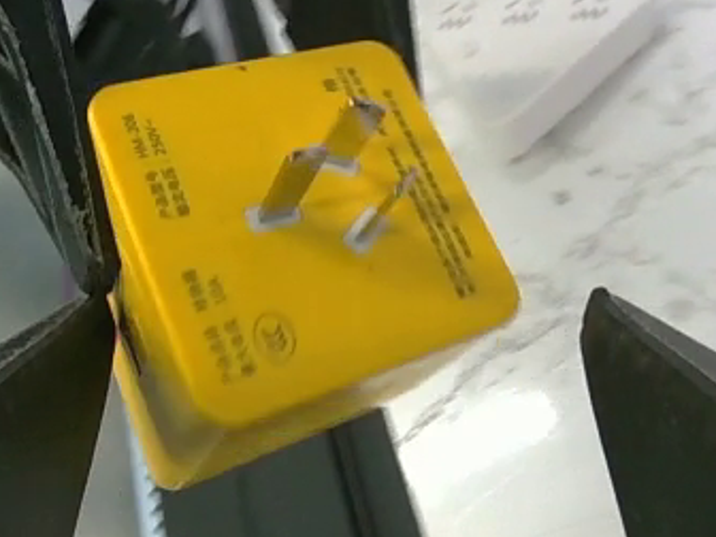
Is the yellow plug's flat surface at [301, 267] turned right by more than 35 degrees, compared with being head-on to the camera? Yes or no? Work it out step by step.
Normal (right, down, forward): (0.32, -0.38, -0.87)
Result: no
